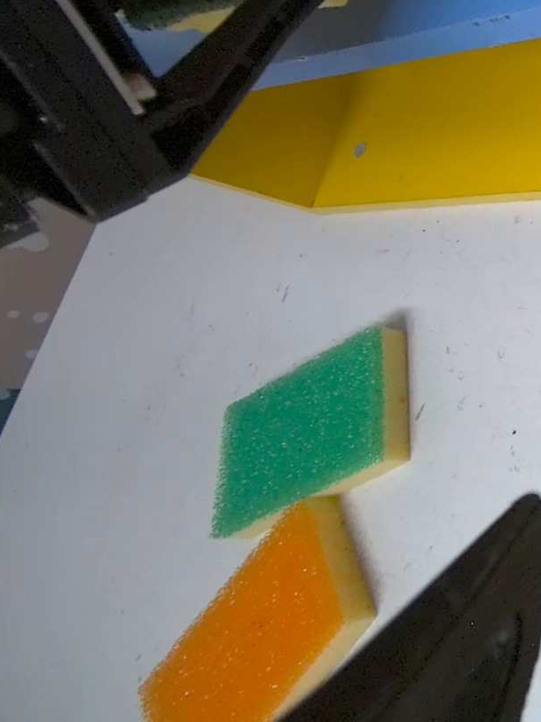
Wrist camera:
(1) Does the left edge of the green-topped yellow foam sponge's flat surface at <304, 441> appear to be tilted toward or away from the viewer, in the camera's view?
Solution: away
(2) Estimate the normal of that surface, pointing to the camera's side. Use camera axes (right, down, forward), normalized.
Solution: [-0.85, -0.15, -0.50]
